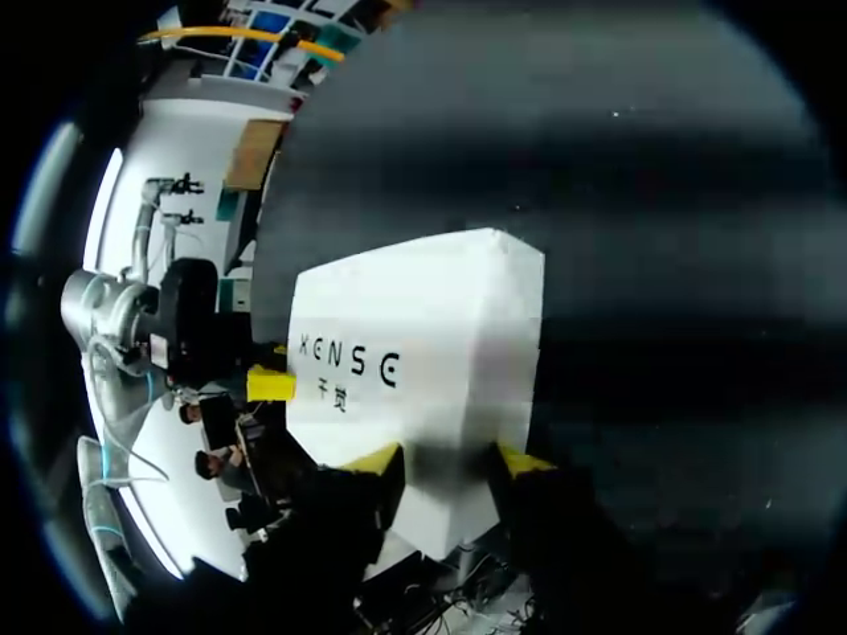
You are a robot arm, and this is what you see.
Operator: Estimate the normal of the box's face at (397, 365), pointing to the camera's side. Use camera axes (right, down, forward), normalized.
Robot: (-0.70, -0.10, -0.71)
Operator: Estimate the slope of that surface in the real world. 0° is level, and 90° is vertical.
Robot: 5°.
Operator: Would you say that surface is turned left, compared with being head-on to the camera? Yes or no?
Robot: Yes.
